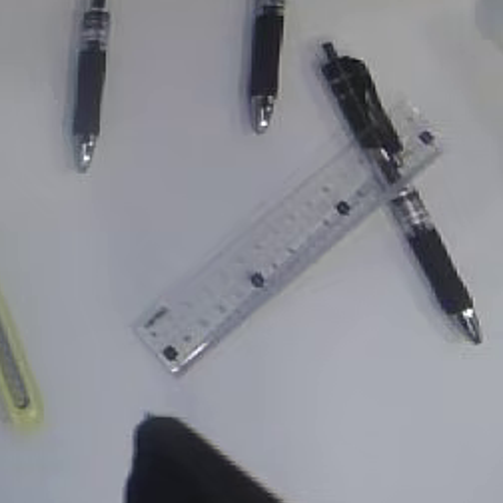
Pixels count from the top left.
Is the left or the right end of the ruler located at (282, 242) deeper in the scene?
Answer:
right
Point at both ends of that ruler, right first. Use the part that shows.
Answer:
(422, 116) and (155, 355)
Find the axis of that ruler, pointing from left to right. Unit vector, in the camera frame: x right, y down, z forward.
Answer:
x=0.66, y=-0.63, z=0.41
